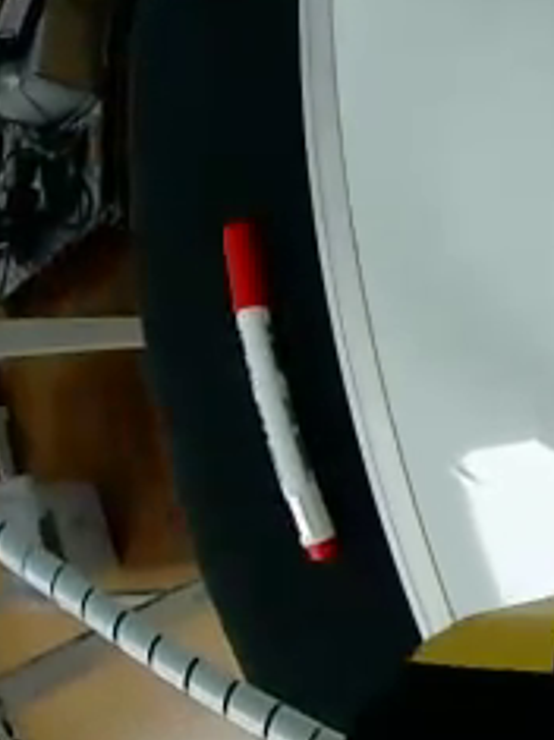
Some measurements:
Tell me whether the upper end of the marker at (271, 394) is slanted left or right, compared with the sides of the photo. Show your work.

Ends: upper (237, 221); lower (324, 561)
Result: Left.

